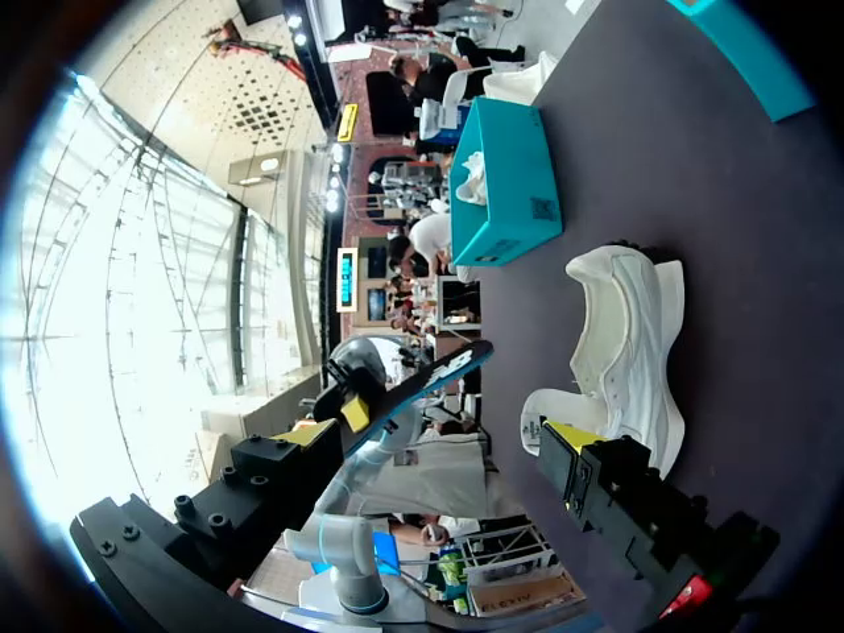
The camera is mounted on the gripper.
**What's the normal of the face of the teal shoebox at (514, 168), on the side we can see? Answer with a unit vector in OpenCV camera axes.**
x=0.07, y=-0.01, z=-1.00

